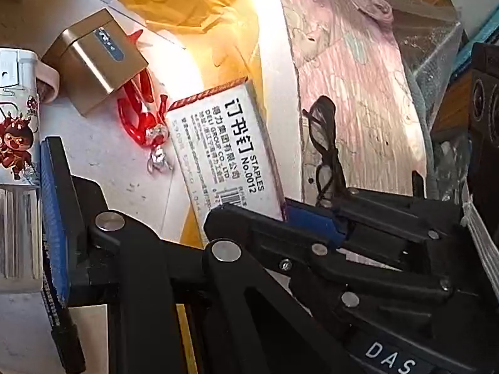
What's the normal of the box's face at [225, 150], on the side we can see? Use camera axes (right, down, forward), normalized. x=-0.17, y=0.35, z=-0.92
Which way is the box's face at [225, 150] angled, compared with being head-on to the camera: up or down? Down
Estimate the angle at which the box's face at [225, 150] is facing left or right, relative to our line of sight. Left by 14°
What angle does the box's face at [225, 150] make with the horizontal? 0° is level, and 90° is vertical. 69°
